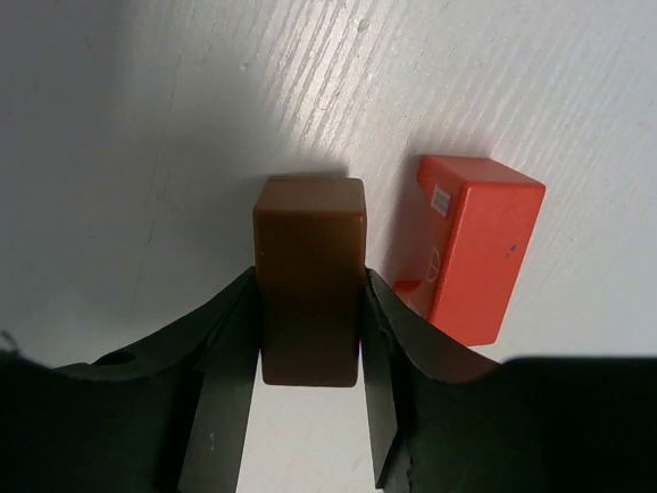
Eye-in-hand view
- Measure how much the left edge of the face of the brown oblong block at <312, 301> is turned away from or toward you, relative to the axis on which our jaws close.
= 2 degrees toward me.
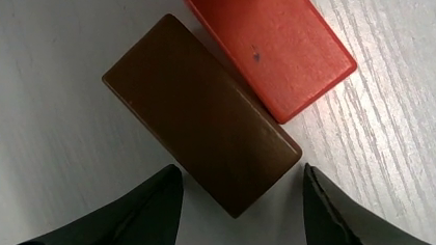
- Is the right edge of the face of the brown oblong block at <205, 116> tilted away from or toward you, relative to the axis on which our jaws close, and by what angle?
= 2 degrees toward me.
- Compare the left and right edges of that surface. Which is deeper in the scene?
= The left edge.
